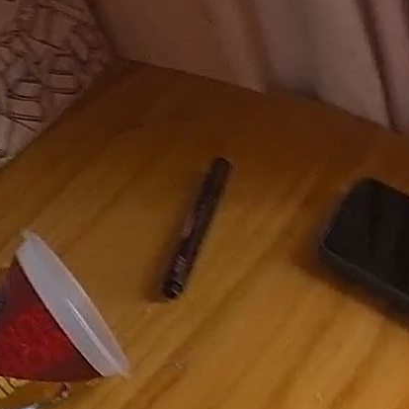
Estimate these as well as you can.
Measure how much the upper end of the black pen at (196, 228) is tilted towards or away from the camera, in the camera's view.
41 deg away
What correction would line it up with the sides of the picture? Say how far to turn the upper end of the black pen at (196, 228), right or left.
turn it 21 deg left
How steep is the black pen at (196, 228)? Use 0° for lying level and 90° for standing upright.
1 deg
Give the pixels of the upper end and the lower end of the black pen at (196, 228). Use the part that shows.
(222, 158) and (167, 299)
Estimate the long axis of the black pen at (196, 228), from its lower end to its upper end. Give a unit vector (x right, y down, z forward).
[0.29, -0.68, 0.67]
